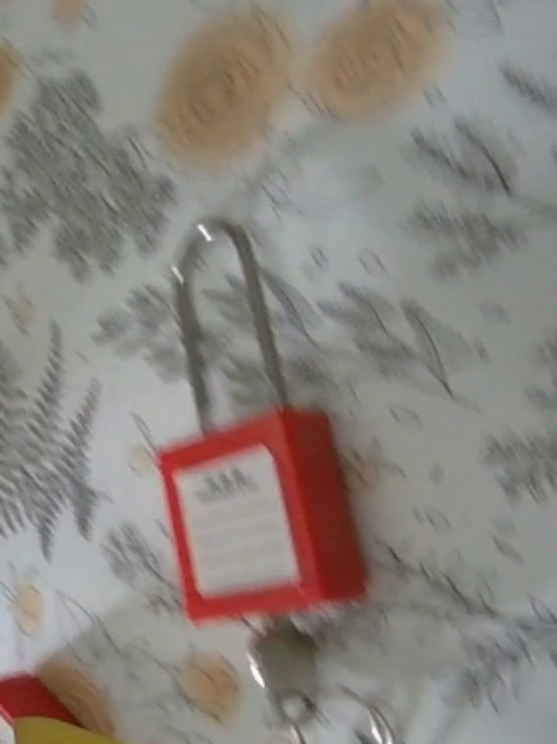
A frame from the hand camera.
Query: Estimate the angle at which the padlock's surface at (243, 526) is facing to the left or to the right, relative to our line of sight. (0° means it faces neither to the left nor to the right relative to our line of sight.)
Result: 33° to the left
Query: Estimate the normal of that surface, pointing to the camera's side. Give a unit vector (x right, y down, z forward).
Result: x=-0.51, y=-0.12, z=-0.85
